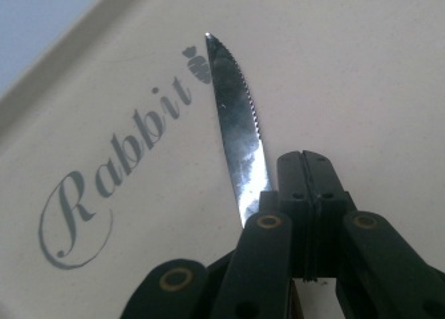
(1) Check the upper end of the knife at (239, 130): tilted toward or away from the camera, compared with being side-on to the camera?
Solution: Away.
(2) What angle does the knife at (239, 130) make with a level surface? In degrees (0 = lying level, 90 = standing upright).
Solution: 0 degrees.
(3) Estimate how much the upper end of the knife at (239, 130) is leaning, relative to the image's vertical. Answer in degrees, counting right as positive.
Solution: -12
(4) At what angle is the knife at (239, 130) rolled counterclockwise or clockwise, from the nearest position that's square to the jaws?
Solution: Counterclockwise by 15 degrees.
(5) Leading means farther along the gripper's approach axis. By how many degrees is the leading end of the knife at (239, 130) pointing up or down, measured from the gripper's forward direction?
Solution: Up by 59 degrees.
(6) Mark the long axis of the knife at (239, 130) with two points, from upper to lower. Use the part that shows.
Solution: (217, 31) and (259, 221)
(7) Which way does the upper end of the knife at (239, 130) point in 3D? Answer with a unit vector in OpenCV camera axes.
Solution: (-0.19, -0.95, 0.26)
